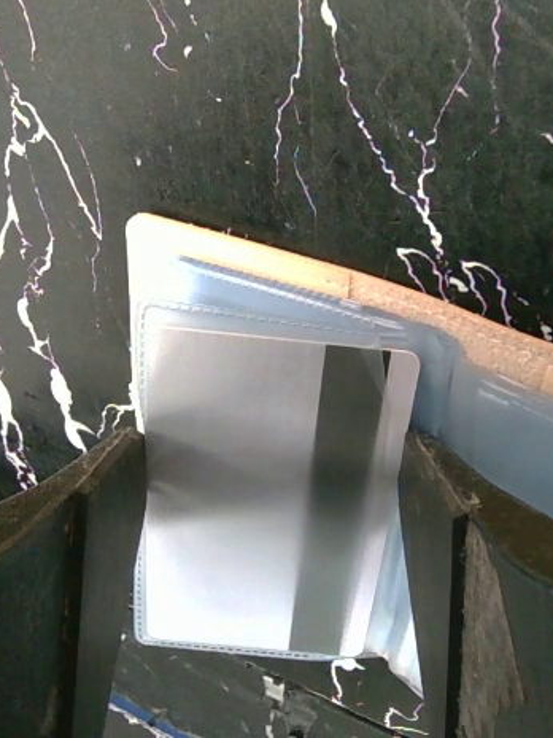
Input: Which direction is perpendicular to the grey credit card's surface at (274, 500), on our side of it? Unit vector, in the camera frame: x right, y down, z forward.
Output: x=-0.08, y=0.45, z=-0.89
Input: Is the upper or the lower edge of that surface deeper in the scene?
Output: the lower edge
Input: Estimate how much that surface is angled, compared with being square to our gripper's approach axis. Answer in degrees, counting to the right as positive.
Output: -3
